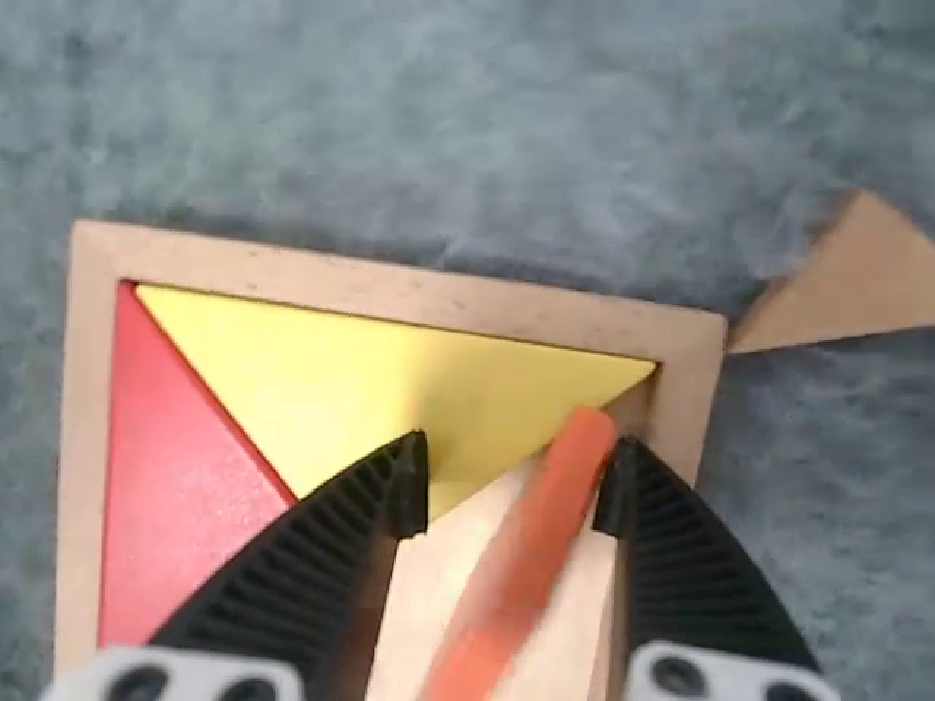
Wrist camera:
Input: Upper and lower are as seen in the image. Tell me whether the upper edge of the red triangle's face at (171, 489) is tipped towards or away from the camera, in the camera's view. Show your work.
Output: Normal (right, down, forward): x=-0.10, y=0.17, z=-0.98
Result: towards
